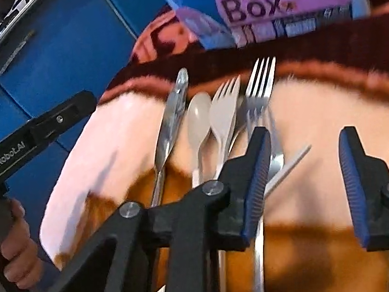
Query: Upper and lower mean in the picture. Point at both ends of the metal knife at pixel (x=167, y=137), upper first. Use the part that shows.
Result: (x=185, y=68) and (x=153, y=207)
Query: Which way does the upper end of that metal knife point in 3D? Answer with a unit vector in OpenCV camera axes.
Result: x=0.15, y=-0.85, z=0.50
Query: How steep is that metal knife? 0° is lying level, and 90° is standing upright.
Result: 1 degree
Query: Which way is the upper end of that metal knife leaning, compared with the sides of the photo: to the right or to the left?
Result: To the right
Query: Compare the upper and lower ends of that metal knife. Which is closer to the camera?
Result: The lower end
